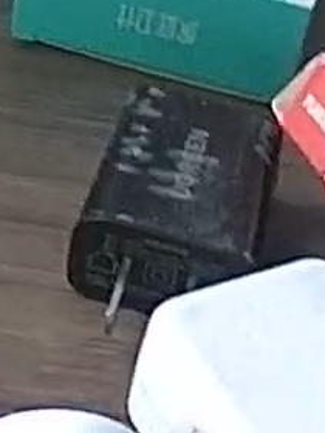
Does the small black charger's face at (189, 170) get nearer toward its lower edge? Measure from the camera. yes
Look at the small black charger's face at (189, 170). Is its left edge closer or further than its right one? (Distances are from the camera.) closer
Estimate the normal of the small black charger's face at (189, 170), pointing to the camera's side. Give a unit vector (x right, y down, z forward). x=0.17, y=-0.73, z=-0.66
